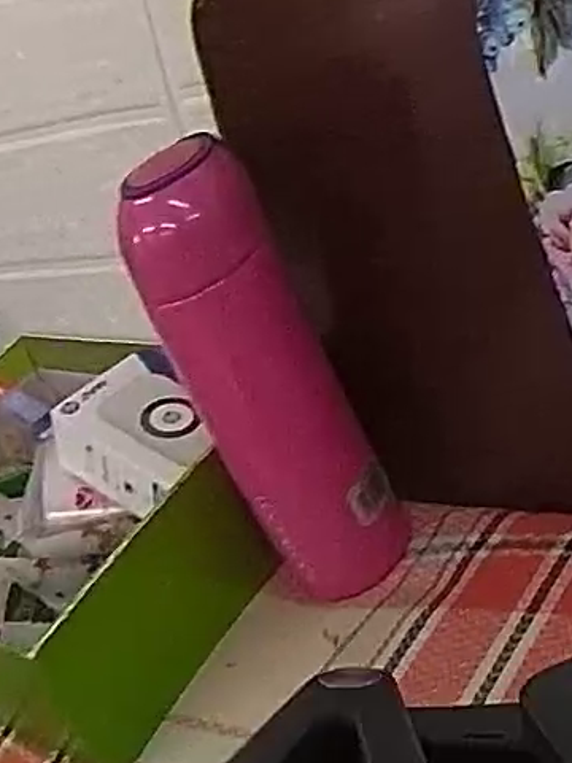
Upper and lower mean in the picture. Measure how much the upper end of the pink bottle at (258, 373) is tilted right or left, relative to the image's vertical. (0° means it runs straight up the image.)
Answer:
24 deg left.
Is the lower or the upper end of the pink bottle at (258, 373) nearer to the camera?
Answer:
Upper.
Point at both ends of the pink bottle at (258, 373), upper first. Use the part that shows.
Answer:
(168, 146) and (370, 590)
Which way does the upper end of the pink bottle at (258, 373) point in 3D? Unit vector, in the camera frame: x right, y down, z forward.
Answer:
[-0.41, -0.82, -0.40]
